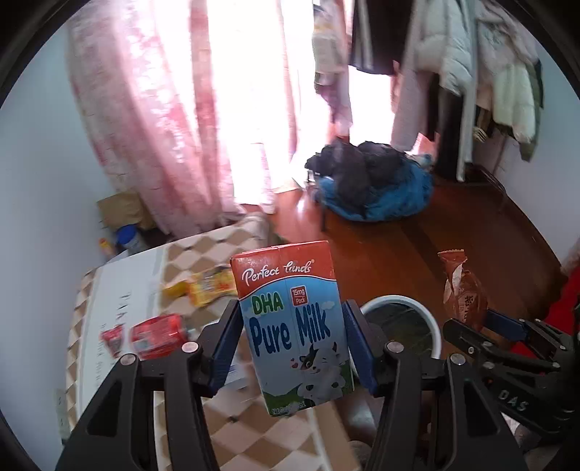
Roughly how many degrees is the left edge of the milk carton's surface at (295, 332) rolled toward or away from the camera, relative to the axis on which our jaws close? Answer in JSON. {"direction": "toward", "degrees": 7}
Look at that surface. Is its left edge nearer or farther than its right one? Nearer.
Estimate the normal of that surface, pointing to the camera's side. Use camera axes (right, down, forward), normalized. (0.13, -0.27, -0.95)
